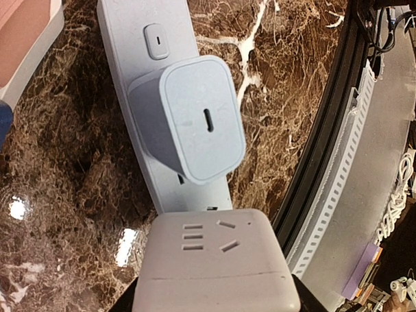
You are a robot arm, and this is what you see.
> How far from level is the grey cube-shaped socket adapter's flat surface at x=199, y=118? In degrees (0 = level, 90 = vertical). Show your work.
Normal (right, down, forward): x=0.50, y=0.17, z=-0.85
Up: x=0.52, y=0.19, z=-0.83
Result: 2 deg.
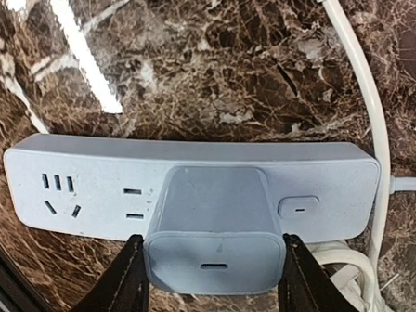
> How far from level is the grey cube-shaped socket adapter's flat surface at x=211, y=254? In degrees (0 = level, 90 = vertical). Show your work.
Normal (right, down, forward): x=-0.03, y=0.40, z=-0.92
Up: x=-0.06, y=0.37, z=-0.93
Result: 2 deg.
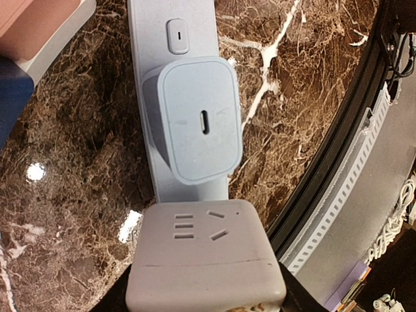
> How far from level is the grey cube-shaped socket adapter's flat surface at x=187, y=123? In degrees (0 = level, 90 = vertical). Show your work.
Normal (right, down, forward): x=0.32, y=0.28, z=-0.90
Up: x=0.43, y=0.29, z=-0.86
Result: 7 deg.
